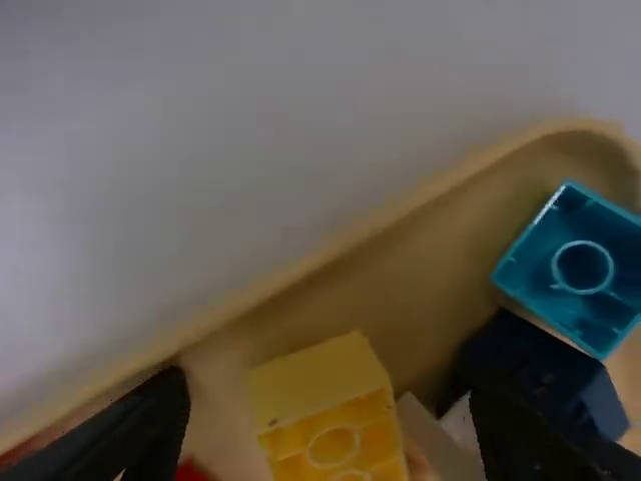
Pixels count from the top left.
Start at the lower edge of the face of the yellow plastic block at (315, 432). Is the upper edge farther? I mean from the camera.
No

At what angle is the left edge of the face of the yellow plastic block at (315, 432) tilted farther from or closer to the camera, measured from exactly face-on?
9° closer

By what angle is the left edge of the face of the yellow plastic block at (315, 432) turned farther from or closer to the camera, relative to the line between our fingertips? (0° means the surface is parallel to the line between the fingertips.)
8° closer

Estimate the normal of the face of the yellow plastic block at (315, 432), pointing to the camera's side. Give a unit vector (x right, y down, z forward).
x=0.11, y=0.33, z=-0.94

